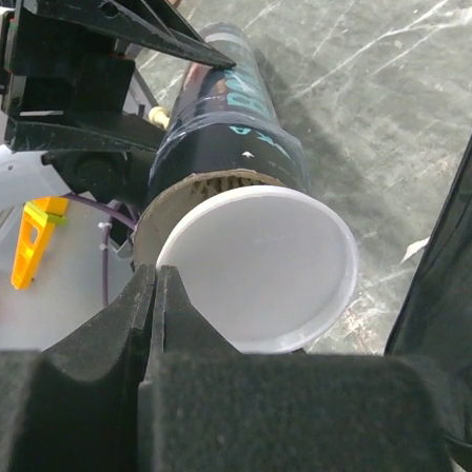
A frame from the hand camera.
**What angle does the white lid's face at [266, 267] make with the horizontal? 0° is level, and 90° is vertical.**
63 degrees

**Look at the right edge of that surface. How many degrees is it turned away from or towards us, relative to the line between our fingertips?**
0 degrees

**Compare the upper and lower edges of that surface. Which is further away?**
lower

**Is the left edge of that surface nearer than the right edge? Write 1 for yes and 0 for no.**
1

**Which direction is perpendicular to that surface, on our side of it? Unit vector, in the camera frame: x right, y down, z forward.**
[0.11, 0.43, -0.90]

